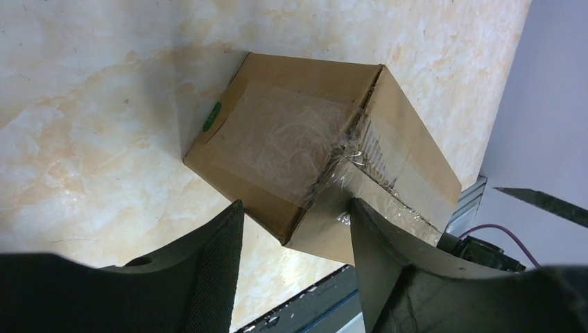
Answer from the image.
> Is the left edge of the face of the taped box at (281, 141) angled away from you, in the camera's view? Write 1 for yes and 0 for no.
1
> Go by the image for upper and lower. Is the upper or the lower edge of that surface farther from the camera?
Upper.
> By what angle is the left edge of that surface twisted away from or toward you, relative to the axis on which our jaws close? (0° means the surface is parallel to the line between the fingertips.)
36 deg away.
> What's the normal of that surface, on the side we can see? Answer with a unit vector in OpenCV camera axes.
(-0.59, -0.39, -0.71)
